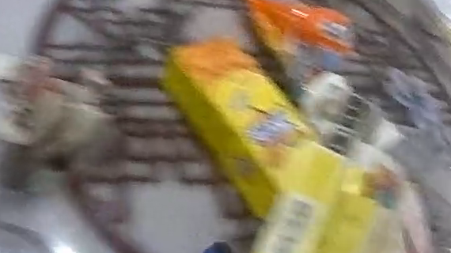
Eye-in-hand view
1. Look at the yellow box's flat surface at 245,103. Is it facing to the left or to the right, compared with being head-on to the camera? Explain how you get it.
Normal (right, down, forward): (0.32, -0.61, -0.73)
Result: to the right
